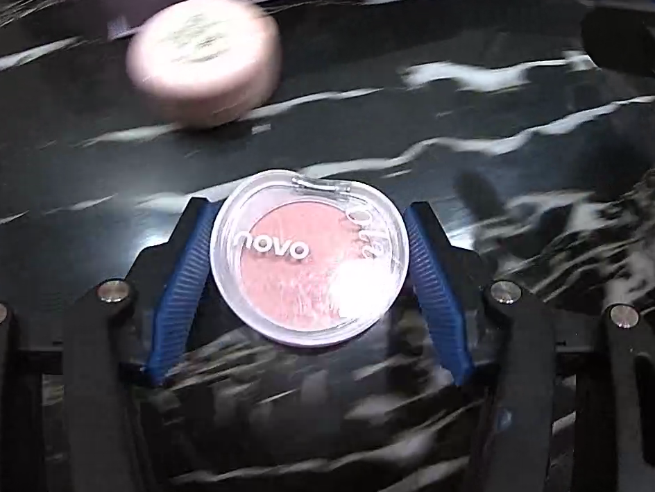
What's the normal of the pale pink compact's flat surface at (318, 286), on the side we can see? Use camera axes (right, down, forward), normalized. [0.03, -0.30, -0.95]
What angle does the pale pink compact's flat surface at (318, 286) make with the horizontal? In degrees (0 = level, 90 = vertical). 1 deg.
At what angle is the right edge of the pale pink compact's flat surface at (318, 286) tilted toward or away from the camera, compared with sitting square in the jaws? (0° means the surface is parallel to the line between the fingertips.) 2 deg toward the camera.
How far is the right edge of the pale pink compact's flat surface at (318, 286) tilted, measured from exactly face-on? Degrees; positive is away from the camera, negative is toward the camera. 1
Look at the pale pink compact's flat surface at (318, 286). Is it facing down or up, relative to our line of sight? Up.
